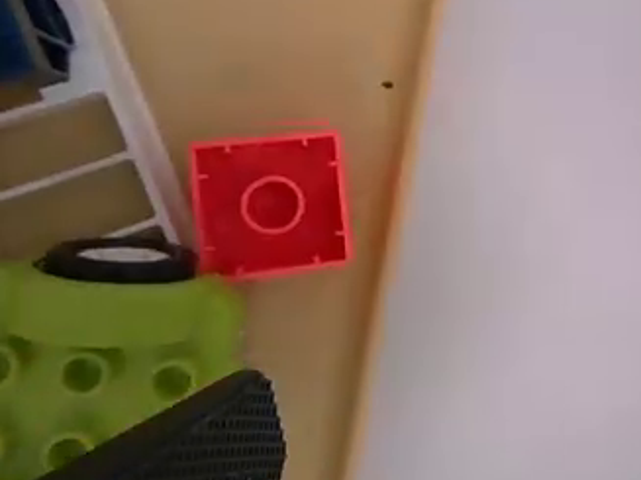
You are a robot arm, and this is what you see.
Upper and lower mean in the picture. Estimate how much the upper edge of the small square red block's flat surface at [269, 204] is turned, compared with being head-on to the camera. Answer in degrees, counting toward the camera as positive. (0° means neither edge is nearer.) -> 2
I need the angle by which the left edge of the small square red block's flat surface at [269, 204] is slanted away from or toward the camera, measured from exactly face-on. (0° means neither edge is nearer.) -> away from the camera by 4 degrees
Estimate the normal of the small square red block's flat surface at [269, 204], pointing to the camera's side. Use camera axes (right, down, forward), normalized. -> (-0.02, 0.08, -1.00)
